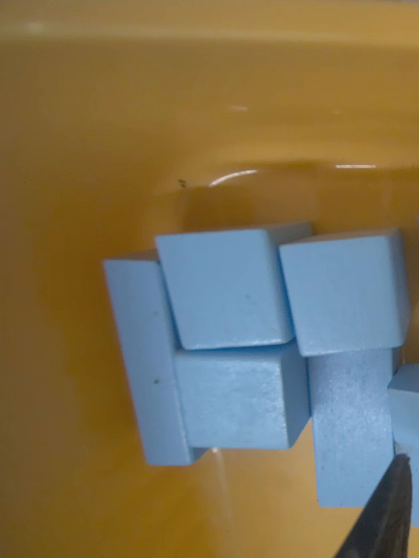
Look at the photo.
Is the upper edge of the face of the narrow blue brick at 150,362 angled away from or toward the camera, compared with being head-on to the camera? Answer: Toward
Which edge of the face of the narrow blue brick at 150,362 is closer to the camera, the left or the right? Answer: Right
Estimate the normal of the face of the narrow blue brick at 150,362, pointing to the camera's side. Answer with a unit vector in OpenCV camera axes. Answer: x=-0.59, y=0.23, z=-0.77
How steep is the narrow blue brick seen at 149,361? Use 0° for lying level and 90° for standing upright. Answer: 1°
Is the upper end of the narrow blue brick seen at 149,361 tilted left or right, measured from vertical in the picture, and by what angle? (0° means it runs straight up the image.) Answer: 9° left
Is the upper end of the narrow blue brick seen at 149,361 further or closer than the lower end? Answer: Closer
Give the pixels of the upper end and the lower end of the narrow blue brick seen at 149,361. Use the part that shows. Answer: 131,252 and 168,473
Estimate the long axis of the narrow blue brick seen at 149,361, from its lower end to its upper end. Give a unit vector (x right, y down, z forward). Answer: x=-0.10, y=-0.97, z=-0.22
